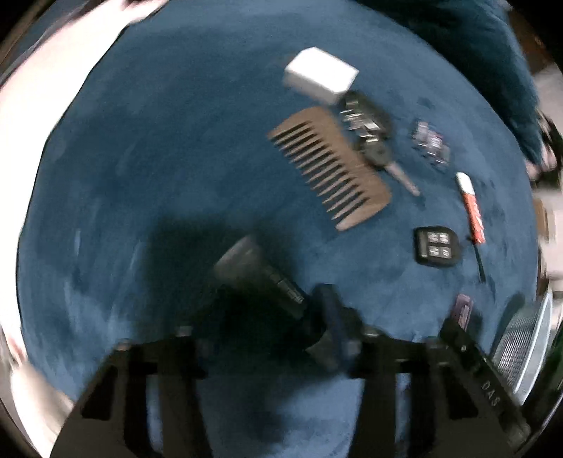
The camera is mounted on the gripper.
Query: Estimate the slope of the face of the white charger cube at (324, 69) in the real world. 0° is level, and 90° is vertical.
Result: 9 deg
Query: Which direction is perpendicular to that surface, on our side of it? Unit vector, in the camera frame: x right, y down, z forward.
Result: [0.15, -0.06, -0.99]
